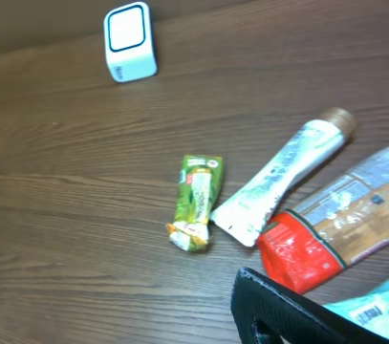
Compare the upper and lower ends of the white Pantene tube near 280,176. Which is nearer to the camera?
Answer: lower
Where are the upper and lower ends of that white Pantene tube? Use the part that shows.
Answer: 345,110 and 225,232
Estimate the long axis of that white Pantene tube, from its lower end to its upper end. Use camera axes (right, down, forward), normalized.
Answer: [0.66, -0.73, 0.15]
